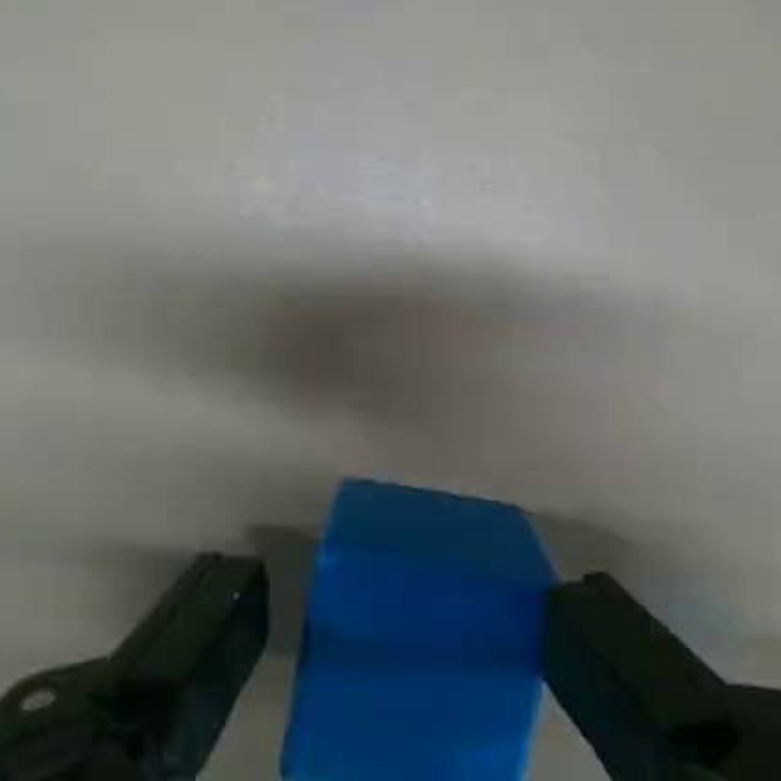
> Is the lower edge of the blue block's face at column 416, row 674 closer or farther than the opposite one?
farther
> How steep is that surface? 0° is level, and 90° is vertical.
3°
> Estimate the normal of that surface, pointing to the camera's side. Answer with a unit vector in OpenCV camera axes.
x=-0.03, y=0.13, z=-0.99
